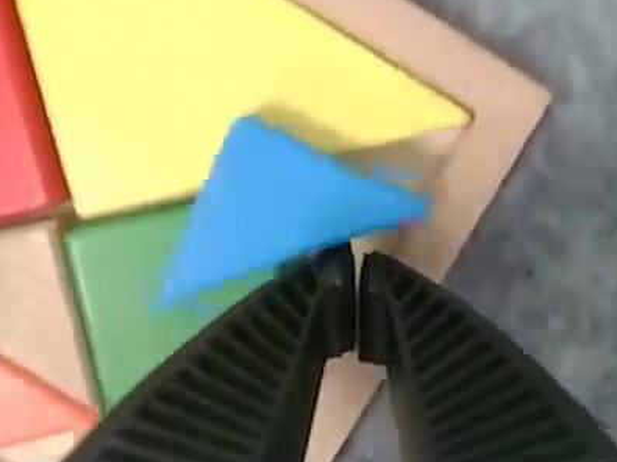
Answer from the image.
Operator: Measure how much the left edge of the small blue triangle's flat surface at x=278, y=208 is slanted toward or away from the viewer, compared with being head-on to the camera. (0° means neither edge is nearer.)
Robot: Away by 5°
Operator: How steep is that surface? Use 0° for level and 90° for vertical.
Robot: 3°
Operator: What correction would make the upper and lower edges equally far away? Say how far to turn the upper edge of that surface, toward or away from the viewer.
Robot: Turn it away from the viewer by 7°
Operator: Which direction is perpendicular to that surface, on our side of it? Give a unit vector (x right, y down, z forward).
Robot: [-0.05, 0.16, -0.99]
